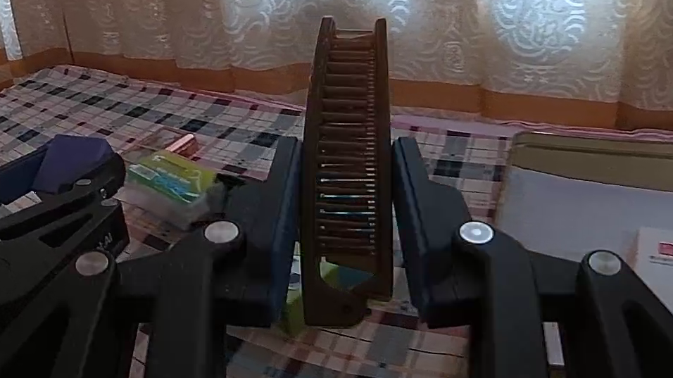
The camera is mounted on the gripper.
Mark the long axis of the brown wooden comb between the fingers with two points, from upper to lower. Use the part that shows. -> column 350, row 17 and column 343, row 328
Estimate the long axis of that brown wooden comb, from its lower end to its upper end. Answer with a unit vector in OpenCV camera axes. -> [0.03, -0.94, 0.33]
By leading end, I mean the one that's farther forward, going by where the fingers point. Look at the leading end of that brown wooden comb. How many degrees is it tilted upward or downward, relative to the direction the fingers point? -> 36 degrees upward.
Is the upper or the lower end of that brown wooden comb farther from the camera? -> The upper end.
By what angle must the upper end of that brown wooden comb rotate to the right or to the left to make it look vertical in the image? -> Turn it 1 degree to the left.
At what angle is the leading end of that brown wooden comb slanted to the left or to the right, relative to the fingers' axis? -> 2 degrees to the right.
